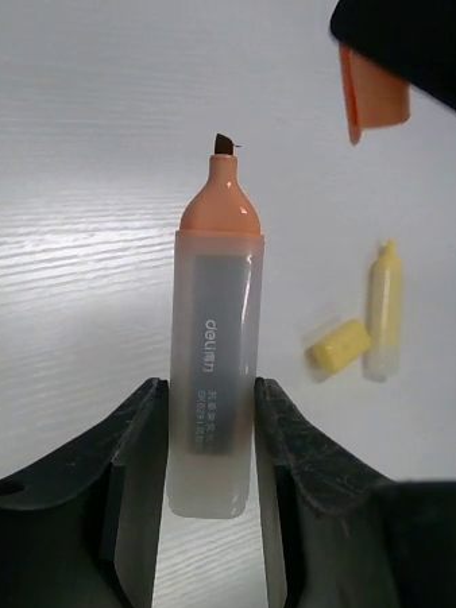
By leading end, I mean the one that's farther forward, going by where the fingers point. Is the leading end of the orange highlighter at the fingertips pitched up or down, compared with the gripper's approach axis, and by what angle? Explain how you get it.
Ends: upper (227, 135); lower (206, 518)
Axis, lower to upper (right, down, forward): [0.06, -1.00, -0.04]
Fingers: [0.00, -0.74, 0.67]
Result: 44 degrees up

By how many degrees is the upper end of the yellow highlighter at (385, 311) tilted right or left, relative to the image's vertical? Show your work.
Ends: upper (387, 240); lower (382, 381)
Result: 2 degrees right

